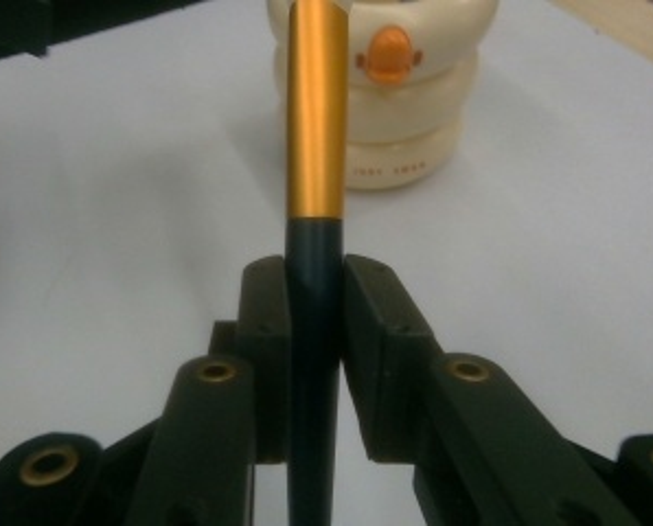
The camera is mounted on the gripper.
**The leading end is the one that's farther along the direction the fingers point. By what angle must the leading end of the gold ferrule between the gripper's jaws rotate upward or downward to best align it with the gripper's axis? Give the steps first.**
Ends: upper (321,0); lower (315,217)
Axis, lower to upper (right, down, forward): x=0.03, y=-1.00, z=-0.04
Fingers: x=-0.12, y=-0.31, z=0.94
Result: turn it down by 74°

